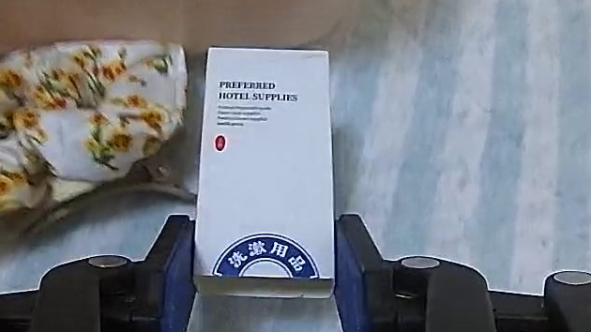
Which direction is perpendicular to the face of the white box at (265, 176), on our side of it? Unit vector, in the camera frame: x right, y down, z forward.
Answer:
[0.11, -0.42, -0.90]
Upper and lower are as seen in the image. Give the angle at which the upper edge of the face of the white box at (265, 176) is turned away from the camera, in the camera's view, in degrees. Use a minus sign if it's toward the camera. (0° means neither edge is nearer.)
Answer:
24
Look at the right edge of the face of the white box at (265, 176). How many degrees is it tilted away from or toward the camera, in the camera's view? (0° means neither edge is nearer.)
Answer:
5° away
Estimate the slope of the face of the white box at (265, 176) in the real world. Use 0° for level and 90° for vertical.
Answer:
2°
